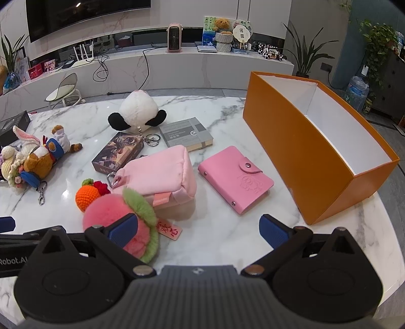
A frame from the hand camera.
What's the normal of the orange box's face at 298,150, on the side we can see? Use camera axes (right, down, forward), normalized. x=-0.97, y=0.12, z=-0.20
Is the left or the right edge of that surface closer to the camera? the right edge
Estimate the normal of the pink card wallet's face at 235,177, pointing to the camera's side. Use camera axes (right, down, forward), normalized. x=-0.03, y=-0.63, z=-0.77
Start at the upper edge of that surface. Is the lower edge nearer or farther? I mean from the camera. nearer
